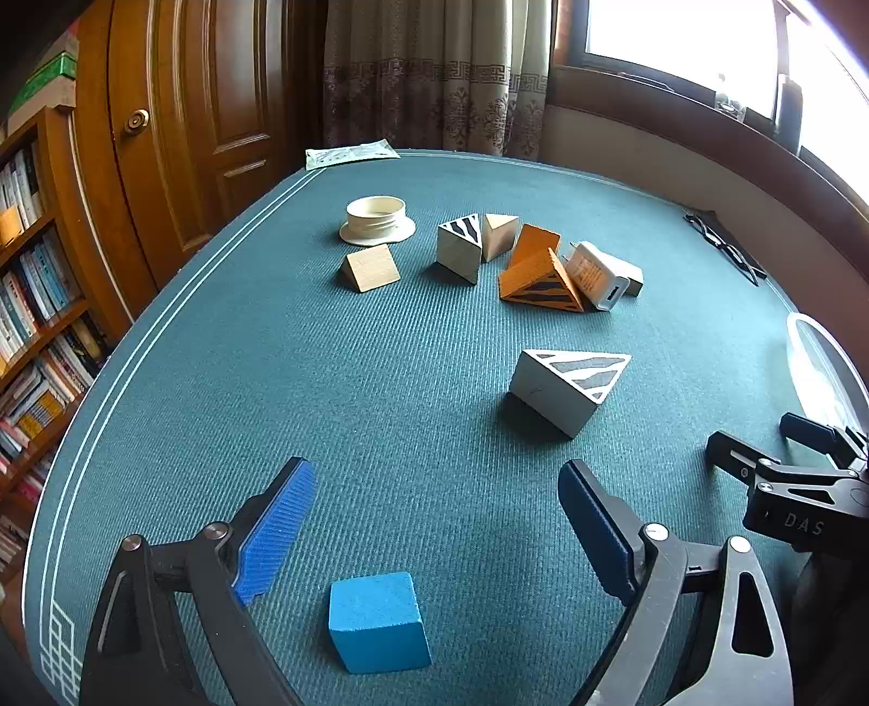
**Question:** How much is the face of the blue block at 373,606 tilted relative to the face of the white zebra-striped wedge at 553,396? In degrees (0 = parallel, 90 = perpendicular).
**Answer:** 67°

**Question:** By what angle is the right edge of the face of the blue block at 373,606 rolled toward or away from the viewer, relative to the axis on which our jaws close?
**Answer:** 7° toward the viewer

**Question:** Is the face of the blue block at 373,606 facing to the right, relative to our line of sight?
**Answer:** nope

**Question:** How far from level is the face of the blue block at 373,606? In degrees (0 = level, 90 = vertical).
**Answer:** 46°

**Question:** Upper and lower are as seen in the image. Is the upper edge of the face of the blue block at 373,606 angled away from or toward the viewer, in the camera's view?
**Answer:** away from the viewer

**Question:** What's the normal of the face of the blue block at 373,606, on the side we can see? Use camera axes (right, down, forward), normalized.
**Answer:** (-0.12, -0.99, -0.03)

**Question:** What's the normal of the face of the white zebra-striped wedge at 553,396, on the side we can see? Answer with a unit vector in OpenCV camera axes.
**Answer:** (-0.70, 0.49, -0.51)

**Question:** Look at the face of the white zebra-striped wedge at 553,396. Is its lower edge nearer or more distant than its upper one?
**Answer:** more distant

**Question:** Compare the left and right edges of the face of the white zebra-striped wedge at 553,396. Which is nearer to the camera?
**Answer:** the right edge

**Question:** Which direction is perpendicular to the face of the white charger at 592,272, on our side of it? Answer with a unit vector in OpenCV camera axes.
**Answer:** (-0.87, 0.01, -0.50)

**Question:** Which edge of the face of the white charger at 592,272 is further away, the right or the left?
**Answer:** the left edge

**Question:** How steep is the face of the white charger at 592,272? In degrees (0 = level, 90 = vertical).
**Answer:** 71°

